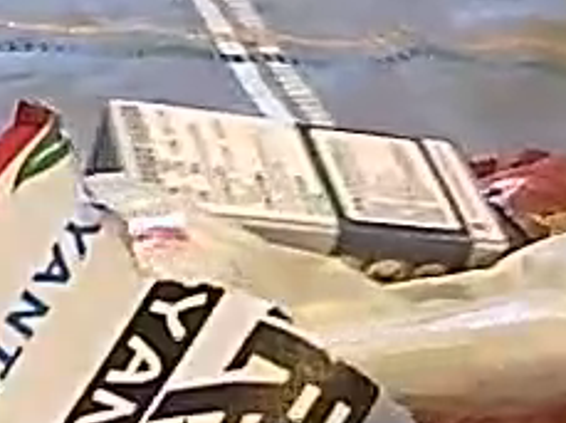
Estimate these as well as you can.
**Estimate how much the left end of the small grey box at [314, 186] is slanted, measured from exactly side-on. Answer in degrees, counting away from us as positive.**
-14

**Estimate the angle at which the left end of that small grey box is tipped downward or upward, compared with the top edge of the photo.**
14 degrees up

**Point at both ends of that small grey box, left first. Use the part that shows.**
[101, 134] and [526, 240]

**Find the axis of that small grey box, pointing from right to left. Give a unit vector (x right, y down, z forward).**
[-0.95, -0.23, -0.23]

